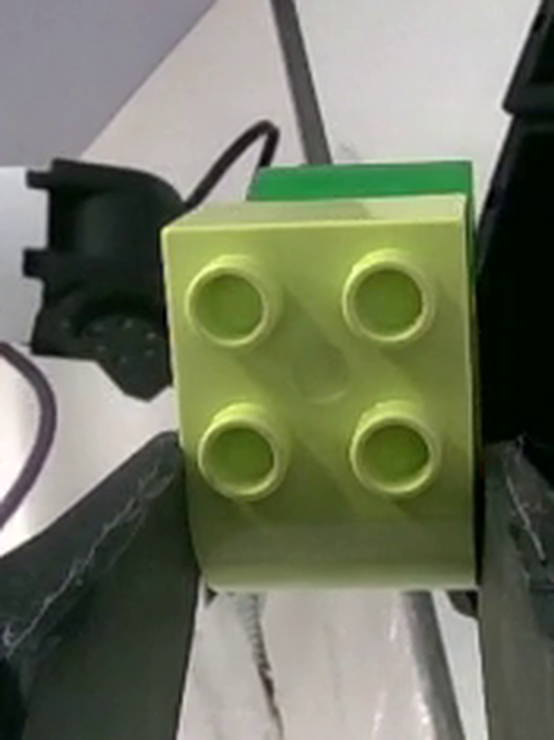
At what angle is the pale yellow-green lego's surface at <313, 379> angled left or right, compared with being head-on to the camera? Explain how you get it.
Normal (right, down, forward): x=-0.11, y=0.26, z=-0.96
Result: 5 degrees left

